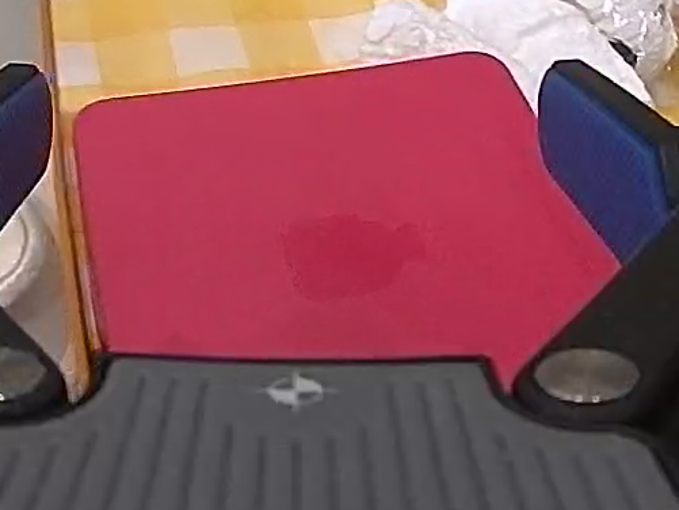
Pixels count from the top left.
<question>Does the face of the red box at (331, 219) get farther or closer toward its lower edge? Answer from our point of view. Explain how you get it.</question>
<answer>Normal (right, down, forward): (0.11, -0.58, -0.81)
Result: closer</answer>
